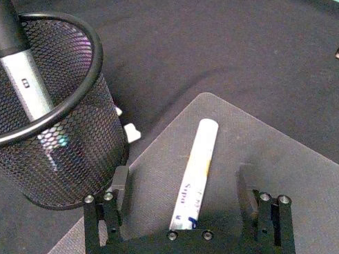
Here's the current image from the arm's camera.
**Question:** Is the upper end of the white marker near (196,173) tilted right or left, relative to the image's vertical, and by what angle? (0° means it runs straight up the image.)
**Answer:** 16° right.

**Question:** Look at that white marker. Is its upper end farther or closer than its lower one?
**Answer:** Farther.

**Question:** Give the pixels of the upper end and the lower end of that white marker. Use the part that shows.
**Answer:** (211,119) and (180,233)

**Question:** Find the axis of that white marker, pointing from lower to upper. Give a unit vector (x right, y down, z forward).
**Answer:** (0.31, -0.79, 0.53)

